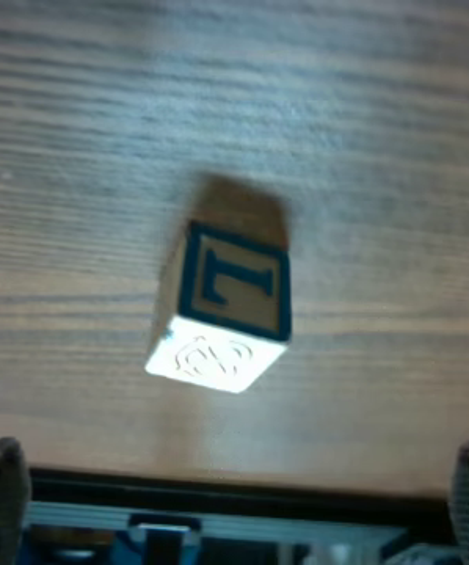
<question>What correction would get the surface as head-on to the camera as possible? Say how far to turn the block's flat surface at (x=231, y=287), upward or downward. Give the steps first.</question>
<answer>Normal (right, down, forward): x=0.39, y=-0.55, z=-0.74
Result: turn it down by 36°</answer>
